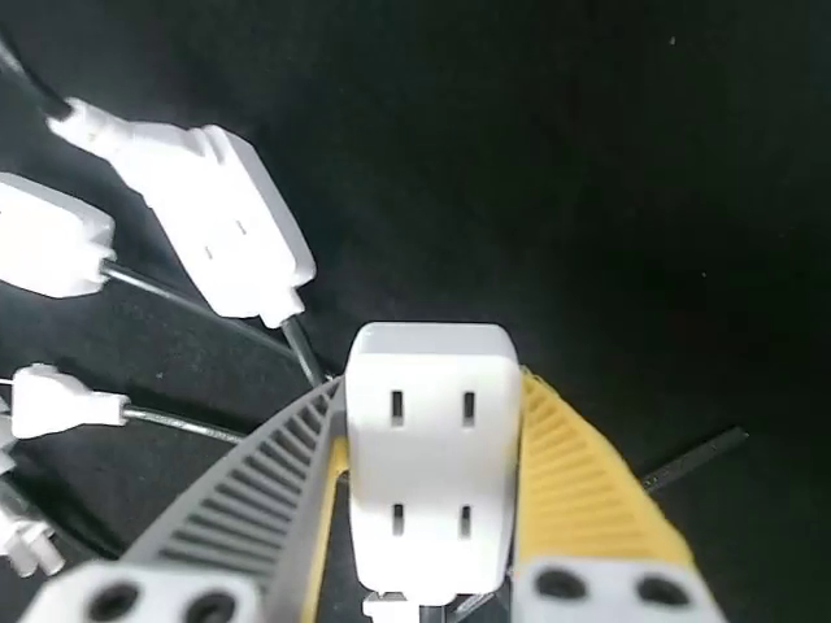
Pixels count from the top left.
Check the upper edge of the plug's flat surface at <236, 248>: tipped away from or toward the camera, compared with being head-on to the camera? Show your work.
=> Normal (right, down, forward): x=0.02, y=0.25, z=-0.97
Result: toward
